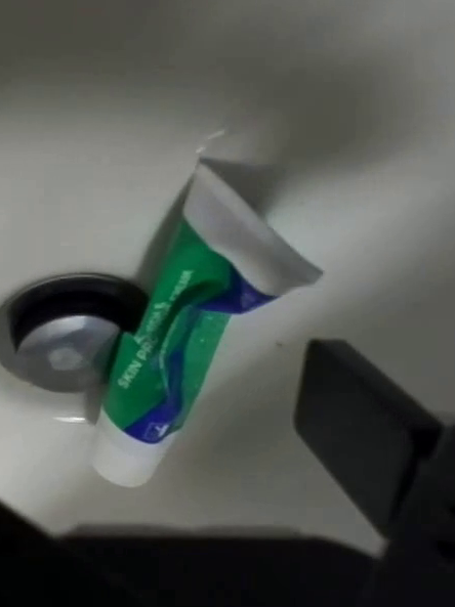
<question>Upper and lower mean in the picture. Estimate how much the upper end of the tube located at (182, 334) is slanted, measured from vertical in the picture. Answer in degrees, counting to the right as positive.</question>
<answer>30</answer>
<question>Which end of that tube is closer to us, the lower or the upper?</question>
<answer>upper</answer>
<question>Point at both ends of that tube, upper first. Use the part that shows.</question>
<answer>(265, 188) and (102, 476)</answer>
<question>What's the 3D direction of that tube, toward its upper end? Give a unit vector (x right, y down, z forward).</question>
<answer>(0.41, -0.71, -0.57)</answer>
